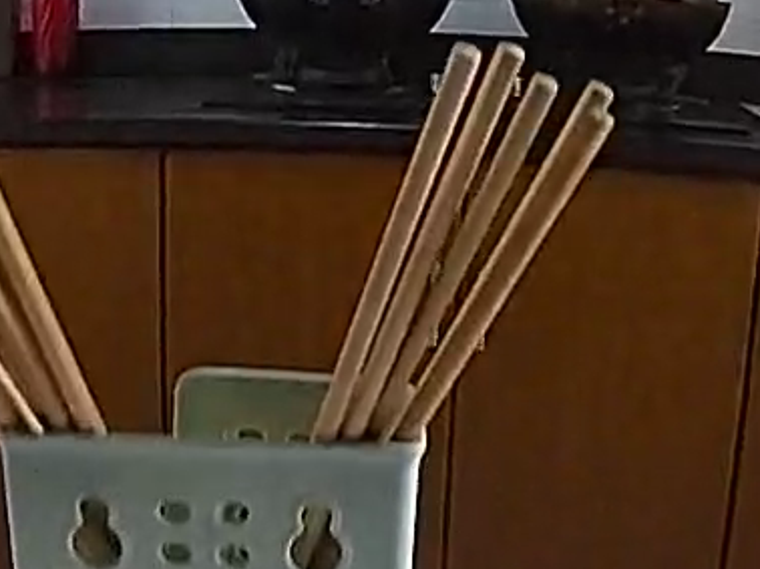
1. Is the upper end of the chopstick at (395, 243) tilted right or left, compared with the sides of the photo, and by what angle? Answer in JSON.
{"direction": "right", "degrees": 20}
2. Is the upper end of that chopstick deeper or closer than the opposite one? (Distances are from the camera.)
Closer
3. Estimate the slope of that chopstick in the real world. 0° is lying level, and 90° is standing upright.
64°
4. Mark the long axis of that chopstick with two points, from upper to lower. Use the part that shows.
(469, 46) and (323, 442)
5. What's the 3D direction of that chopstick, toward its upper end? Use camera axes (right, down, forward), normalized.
x=0.28, y=-0.78, z=-0.56
